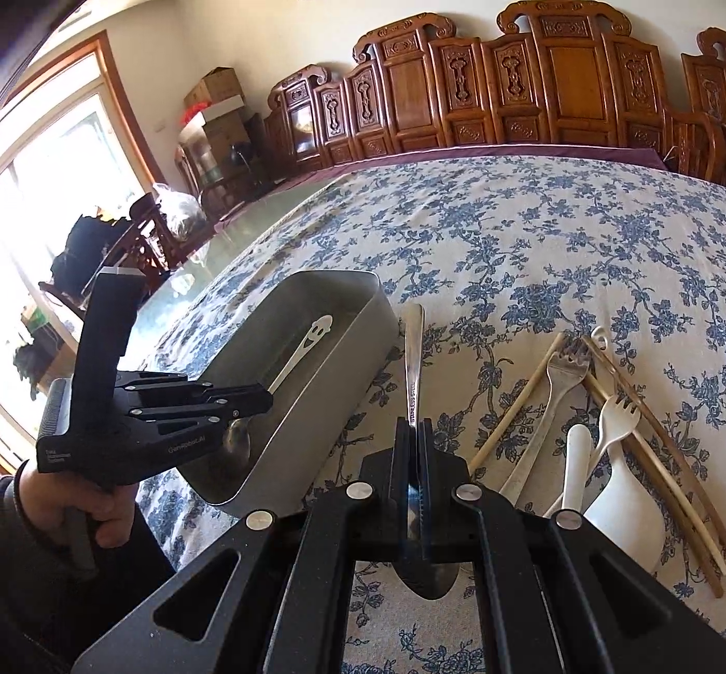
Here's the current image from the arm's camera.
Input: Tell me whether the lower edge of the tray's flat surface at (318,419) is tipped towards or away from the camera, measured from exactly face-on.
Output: Away from the camera
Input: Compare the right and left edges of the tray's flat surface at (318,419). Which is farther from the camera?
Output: The right edge
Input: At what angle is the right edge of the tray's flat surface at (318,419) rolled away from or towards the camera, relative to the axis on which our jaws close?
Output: 61 degrees away from the camera
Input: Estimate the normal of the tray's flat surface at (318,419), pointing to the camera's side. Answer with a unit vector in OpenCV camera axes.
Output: x=0.79, y=0.16, z=-0.59
